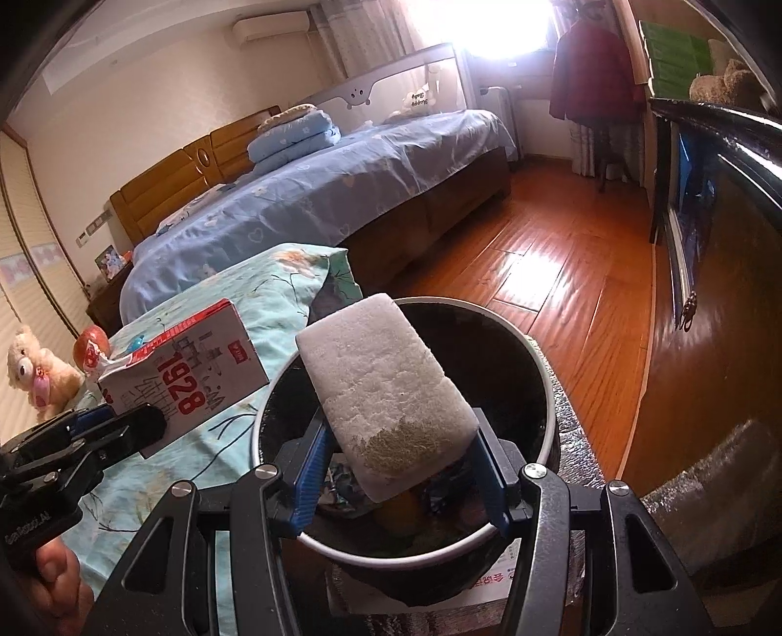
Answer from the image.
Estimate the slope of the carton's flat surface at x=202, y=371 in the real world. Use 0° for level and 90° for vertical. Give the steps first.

Normal (right, down, forward): [0.64, 0.08, -0.77]
Up: [-0.27, -0.73, -0.63]
Result: 75 degrees.

